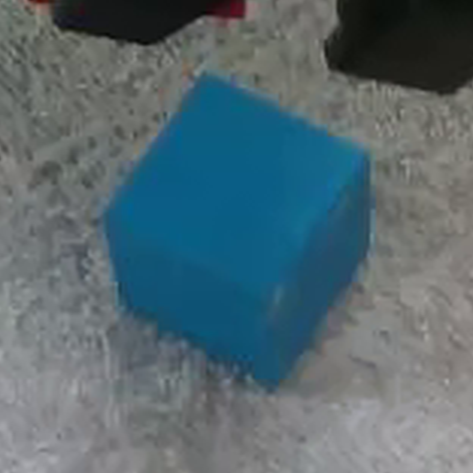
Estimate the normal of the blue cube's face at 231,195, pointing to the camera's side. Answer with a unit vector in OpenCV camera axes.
[-0.14, -0.37, -0.92]
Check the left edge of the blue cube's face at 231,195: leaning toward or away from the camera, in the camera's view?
away
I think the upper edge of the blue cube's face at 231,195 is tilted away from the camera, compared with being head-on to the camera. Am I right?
yes
